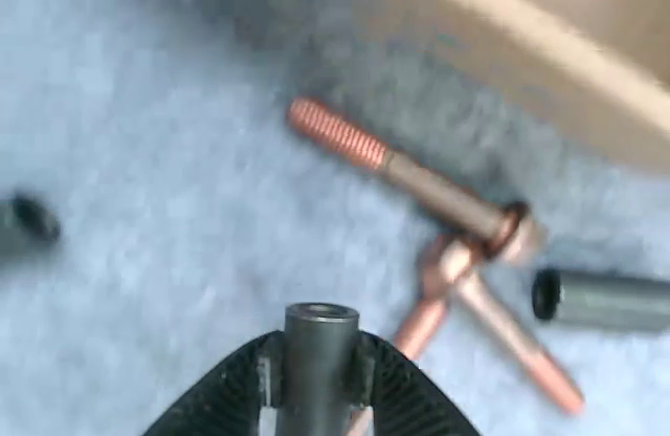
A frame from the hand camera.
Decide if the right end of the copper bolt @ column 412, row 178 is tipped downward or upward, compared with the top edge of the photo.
Down.
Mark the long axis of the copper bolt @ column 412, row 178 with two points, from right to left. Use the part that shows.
column 537, row 251 and column 290, row 106
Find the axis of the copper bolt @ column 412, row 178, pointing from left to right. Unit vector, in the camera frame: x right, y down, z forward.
[0.87, 0.49, 0.04]
